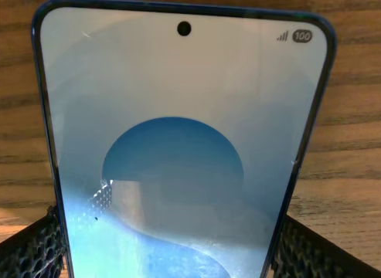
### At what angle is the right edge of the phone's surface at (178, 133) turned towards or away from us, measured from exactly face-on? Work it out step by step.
Normal (right, down, forward): [0.06, 0.39, -0.92]
Result: 1 degree away from us

